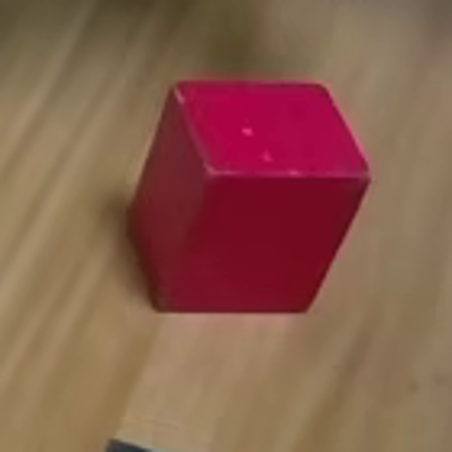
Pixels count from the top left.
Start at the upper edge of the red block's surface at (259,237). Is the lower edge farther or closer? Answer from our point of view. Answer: farther
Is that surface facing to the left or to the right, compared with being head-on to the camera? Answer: right
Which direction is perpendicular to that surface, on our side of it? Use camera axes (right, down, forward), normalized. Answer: (0.20, 0.61, -0.77)
